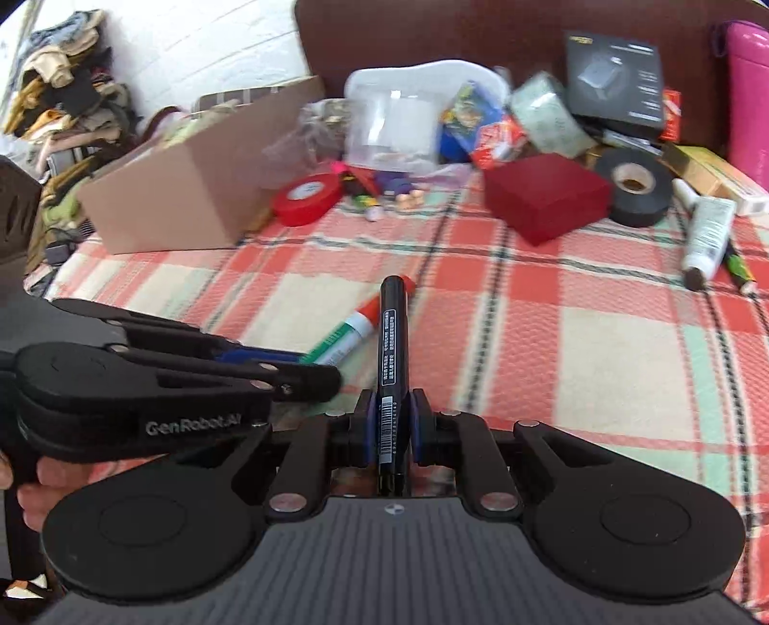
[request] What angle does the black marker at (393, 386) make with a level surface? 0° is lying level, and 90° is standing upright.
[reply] 7 degrees
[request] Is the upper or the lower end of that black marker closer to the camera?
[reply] lower
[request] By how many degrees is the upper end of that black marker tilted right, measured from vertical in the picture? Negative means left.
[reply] 0
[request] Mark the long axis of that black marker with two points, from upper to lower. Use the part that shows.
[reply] (394, 275) and (393, 495)
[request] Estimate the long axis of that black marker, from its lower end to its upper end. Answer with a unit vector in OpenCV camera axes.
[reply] (0.02, -0.80, 0.59)
